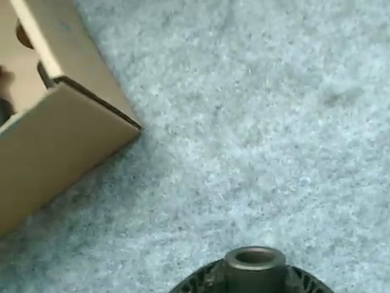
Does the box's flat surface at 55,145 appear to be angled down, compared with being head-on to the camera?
Yes
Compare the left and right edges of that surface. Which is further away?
Right
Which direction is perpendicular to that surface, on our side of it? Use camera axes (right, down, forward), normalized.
x=0.50, y=0.75, z=-0.44
